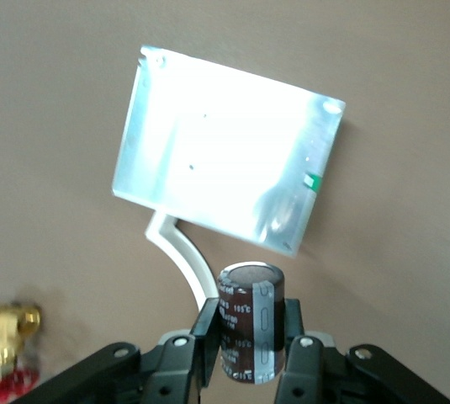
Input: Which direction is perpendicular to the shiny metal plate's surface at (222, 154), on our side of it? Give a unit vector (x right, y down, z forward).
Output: (-0.29, 0.13, -0.95)
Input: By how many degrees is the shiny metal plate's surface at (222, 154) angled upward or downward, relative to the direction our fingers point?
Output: 3 degrees down
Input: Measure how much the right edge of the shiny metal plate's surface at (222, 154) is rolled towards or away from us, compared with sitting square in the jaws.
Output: 9 degrees towards
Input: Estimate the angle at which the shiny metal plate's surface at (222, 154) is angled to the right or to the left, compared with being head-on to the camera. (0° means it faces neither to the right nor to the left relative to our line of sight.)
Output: 18 degrees left
